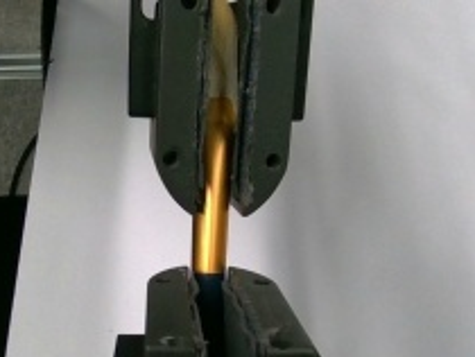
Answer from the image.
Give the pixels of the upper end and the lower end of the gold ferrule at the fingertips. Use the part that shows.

222,98 and 208,273

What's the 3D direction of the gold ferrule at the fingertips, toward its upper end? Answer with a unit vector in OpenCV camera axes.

x=0.07, y=-0.99, z=-0.07

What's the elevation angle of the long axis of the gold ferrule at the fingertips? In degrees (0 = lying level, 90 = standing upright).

40 deg.

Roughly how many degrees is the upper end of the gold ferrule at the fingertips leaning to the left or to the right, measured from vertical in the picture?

4 deg right.

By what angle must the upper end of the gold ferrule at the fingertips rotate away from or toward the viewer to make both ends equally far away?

Turn it 5 deg away from the viewer.

